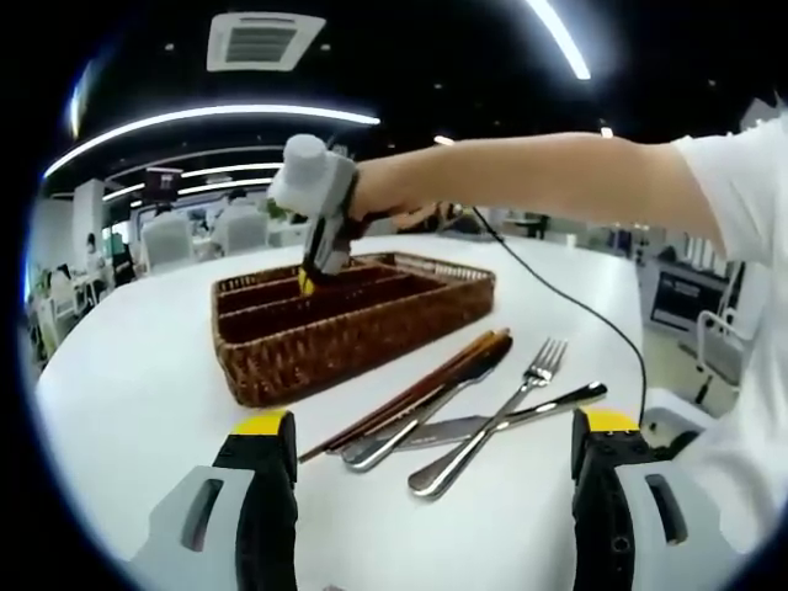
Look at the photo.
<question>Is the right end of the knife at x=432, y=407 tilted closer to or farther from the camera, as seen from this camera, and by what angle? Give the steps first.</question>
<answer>Ends: right x=512, y=340; left x=347, y=465
Axis, left to right (right, down, forward): [0.74, -0.22, 0.64]
Result: 43° farther.</answer>
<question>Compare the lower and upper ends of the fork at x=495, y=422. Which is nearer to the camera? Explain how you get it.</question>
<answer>Ends: lower x=415, y=494; upper x=563, y=340
Axis, upper to lower (right, down, forward): [-0.77, 0.20, -0.61]
Result: Lower.</answer>
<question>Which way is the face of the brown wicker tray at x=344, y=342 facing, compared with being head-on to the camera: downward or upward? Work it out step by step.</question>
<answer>Normal (right, down, forward): [0.61, 0.17, -0.77]
Result: Down.</answer>
